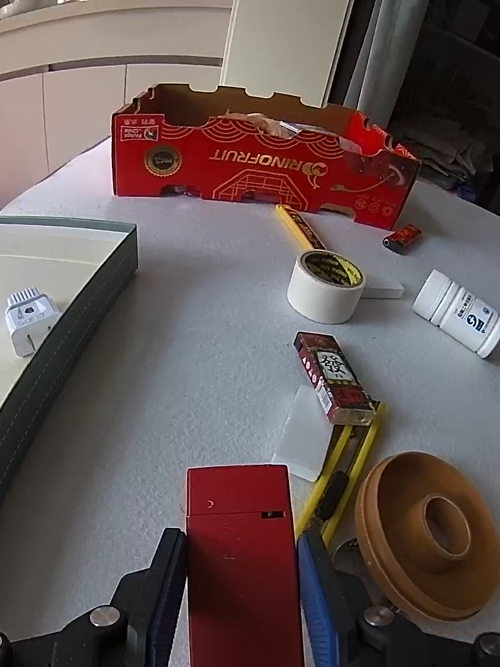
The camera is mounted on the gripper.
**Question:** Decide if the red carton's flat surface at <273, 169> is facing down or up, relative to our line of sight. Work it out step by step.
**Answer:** Normal (right, down, forward): [0.03, 0.71, -0.71]
Result: down

